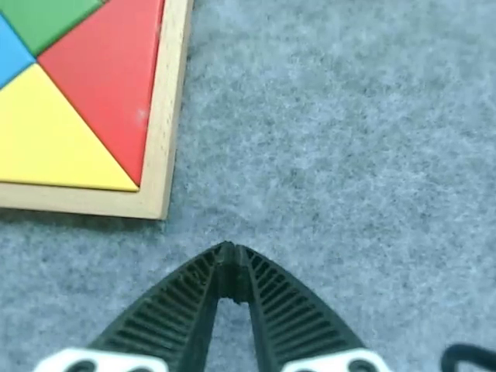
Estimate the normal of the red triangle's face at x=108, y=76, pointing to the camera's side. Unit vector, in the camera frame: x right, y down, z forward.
[-0.04, -0.14, -0.99]
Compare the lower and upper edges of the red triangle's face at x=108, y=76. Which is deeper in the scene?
the upper edge
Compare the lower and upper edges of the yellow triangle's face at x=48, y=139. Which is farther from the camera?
the upper edge
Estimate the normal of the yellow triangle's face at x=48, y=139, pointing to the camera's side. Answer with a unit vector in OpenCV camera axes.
[-0.06, -0.13, -0.99]
